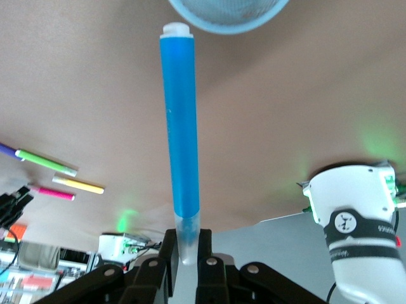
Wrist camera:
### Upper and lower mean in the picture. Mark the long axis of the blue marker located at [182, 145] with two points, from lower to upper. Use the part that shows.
[189, 264] and [176, 23]

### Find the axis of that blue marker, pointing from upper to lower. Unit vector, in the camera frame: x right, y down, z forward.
(0.01, 0.90, 0.44)

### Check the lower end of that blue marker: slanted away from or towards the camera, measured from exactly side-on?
away

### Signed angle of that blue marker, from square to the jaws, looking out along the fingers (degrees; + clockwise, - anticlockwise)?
0

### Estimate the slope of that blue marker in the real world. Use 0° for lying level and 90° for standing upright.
31°

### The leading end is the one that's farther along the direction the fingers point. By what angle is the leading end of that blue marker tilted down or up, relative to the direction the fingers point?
71° down

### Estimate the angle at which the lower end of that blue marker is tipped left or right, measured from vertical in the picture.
3° right

